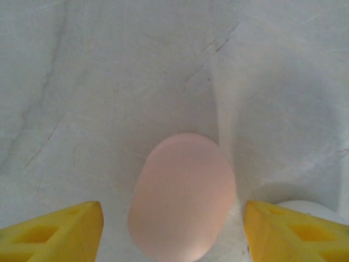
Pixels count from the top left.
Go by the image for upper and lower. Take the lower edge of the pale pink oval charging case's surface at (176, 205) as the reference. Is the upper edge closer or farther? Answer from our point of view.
Closer
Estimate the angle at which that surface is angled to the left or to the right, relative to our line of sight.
Left by 2°
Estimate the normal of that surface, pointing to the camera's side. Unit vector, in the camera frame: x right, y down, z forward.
[-0.04, 0.22, -0.98]
